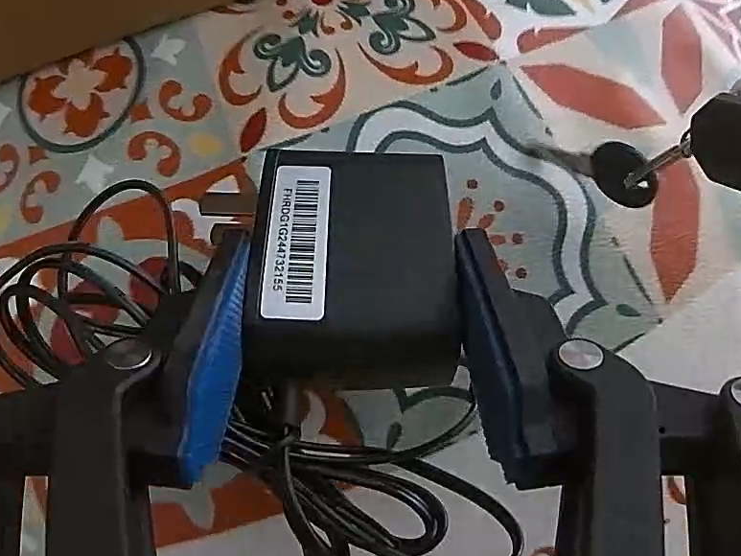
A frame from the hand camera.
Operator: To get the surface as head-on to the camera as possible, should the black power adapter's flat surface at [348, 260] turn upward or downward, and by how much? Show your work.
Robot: Normal (right, down, forward): [0.08, -0.45, -0.89]
Result: Turn it down by 28°
